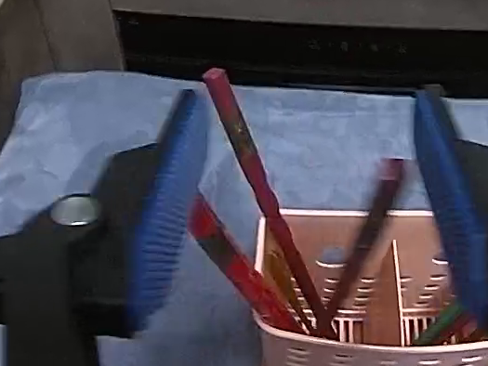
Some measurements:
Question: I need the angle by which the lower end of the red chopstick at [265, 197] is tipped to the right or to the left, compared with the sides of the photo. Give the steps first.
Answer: Ends: lower [324, 323]; upper [211, 68]
Result: 24° right

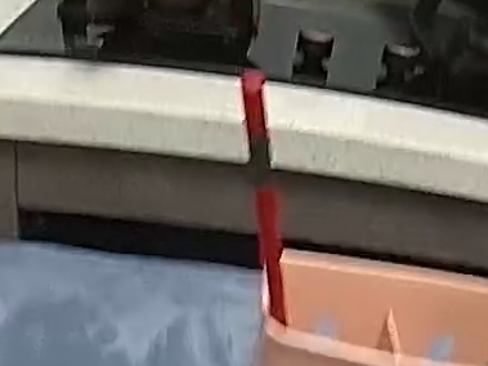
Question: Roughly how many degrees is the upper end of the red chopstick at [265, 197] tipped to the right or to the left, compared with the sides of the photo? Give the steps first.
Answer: Ends: upper [250, 68]; lower [279, 327]
Result: 7° left

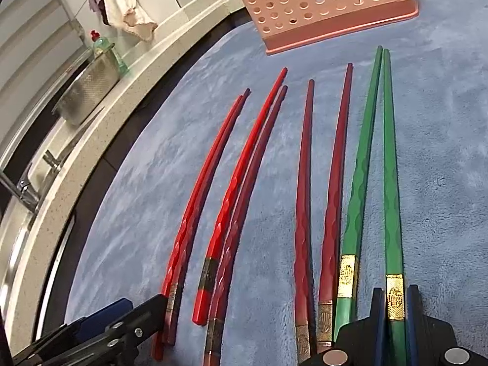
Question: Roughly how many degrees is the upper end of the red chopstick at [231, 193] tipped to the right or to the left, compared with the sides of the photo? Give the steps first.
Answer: Ends: upper [285, 67]; lower [198, 325]
Result: 19° right

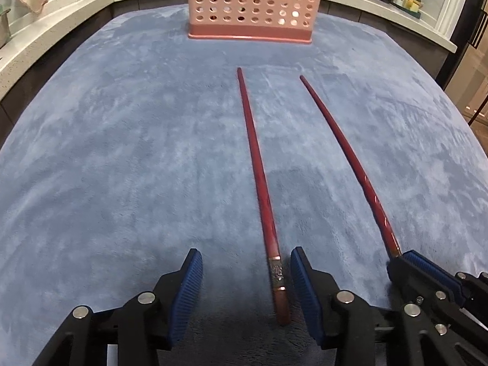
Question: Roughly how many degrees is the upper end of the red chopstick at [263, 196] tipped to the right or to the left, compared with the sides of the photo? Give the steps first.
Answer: Ends: upper [238, 67]; lower [284, 325]
Result: 10° left

